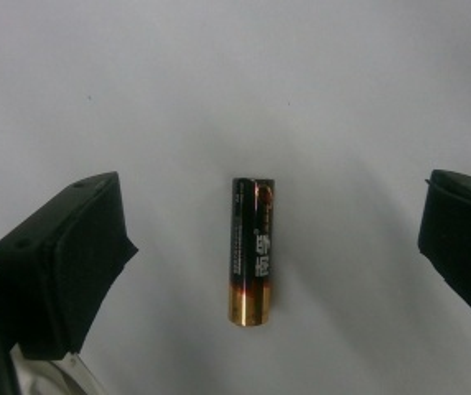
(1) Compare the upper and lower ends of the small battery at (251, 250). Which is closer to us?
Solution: Upper.
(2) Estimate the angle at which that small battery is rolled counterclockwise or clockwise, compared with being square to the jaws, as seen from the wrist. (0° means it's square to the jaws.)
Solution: CW by 1°.
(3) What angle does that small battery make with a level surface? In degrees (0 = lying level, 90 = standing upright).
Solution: 0°.
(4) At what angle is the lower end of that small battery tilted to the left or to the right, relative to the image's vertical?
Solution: Left by 1°.
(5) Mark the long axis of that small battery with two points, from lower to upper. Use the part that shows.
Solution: (249, 325) and (252, 179)
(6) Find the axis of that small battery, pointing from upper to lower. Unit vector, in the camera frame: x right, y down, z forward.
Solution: [-0.02, 1.00, 0.09]
